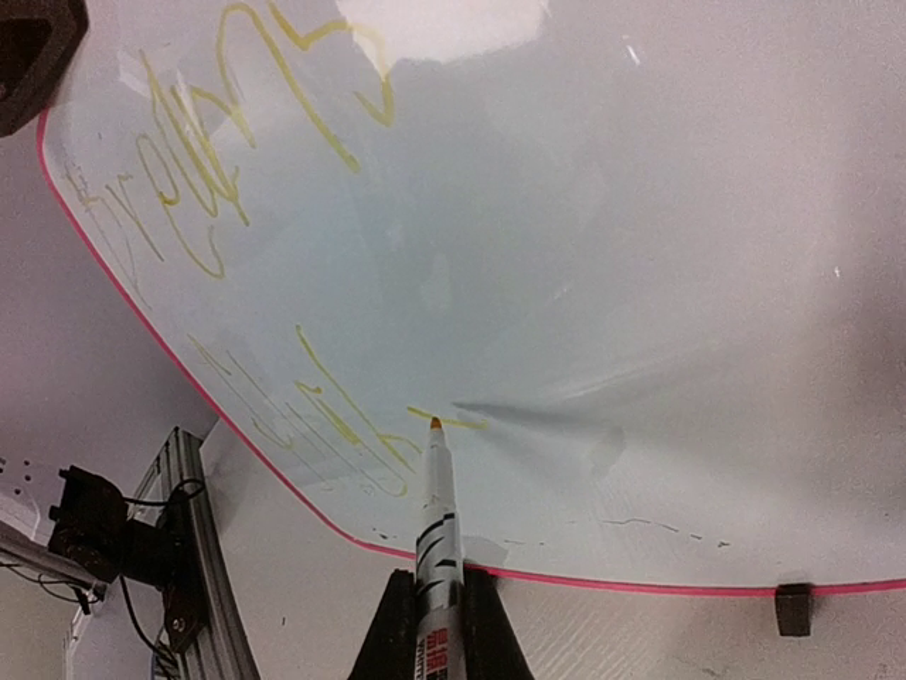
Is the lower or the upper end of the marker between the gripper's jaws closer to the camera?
the lower end

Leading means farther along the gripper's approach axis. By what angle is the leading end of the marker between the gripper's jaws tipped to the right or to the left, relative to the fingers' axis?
0 degrees

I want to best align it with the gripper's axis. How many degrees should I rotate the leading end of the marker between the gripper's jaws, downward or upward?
turn it 2 degrees upward

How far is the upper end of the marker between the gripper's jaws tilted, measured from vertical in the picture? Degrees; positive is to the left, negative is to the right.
0

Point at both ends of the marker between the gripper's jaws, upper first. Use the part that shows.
(438, 418) and (439, 679)

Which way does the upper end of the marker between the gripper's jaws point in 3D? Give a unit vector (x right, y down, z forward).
[-0.03, -0.41, 0.91]

